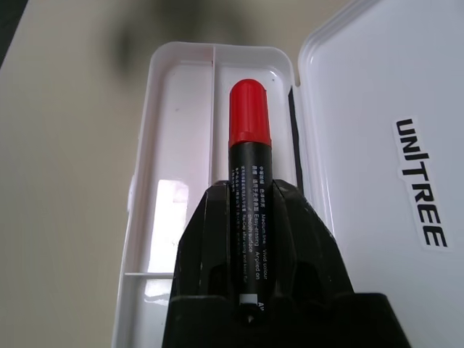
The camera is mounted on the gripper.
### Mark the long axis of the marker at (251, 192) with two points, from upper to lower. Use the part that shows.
(246, 79) and (255, 310)

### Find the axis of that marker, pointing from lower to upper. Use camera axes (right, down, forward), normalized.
[-0.01, -0.93, 0.37]

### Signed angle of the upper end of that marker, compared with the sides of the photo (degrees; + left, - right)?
2

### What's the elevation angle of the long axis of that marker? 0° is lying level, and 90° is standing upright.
1 degree

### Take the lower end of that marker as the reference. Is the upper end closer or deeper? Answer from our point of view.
deeper

